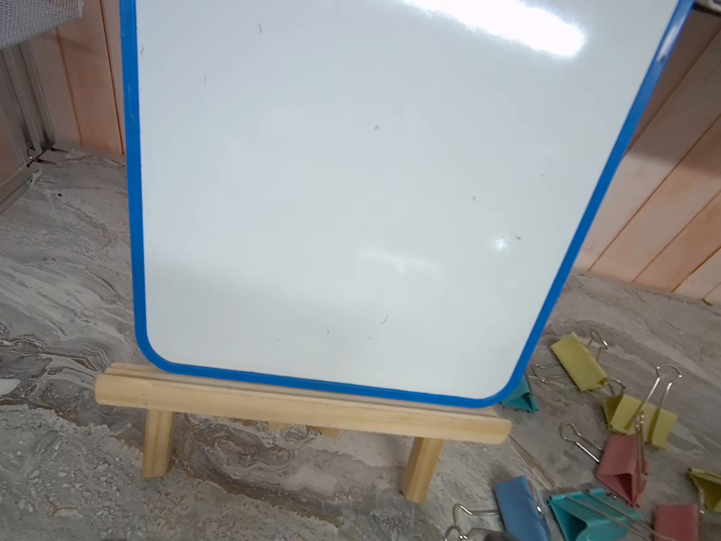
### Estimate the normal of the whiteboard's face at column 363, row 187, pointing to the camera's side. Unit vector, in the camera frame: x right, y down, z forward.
x=0.20, y=0.30, z=-0.93

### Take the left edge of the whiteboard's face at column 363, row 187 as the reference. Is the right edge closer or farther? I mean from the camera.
farther

